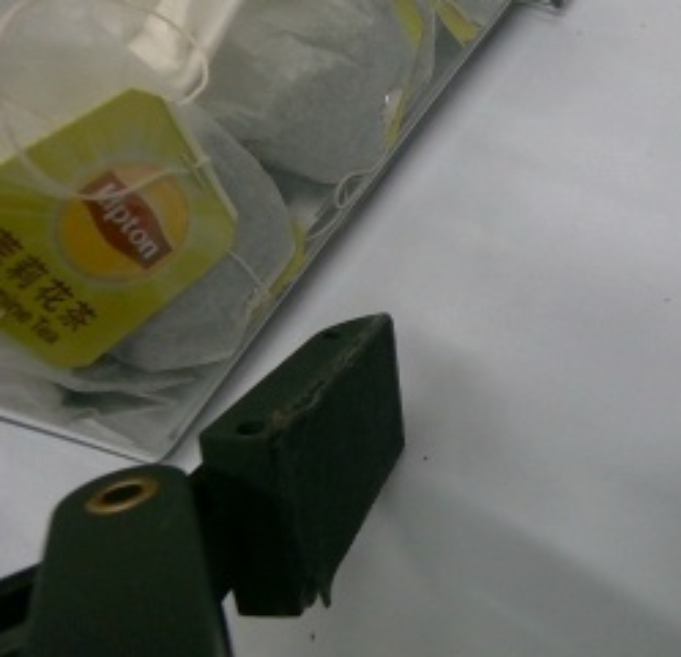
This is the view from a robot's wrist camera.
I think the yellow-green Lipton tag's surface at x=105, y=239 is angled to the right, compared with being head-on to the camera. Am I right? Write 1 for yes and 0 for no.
1
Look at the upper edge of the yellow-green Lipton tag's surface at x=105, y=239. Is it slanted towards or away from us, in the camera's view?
Towards.
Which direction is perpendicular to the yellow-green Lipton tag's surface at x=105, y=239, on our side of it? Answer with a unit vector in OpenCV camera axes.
(0.74, 0.40, -0.55)
